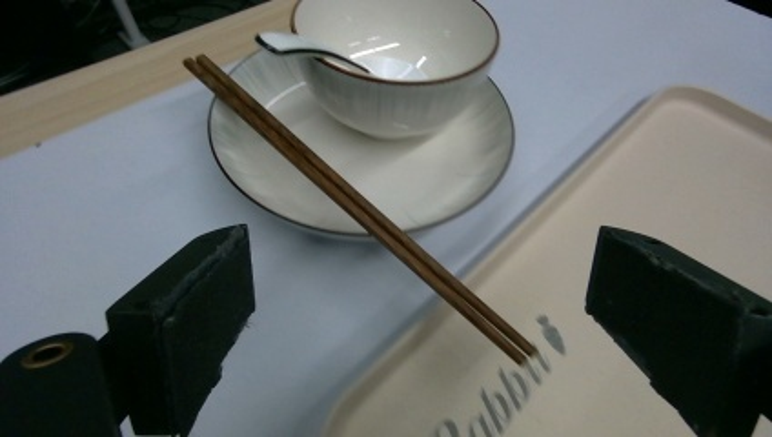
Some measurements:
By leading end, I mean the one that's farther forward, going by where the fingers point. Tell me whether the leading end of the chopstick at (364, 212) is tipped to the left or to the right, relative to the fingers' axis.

Left.

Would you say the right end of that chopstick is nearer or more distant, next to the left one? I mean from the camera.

Nearer.

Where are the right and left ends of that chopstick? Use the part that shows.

(530, 361) and (189, 56)

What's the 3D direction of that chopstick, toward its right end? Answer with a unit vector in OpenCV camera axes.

x=0.71, y=0.63, z=-0.32

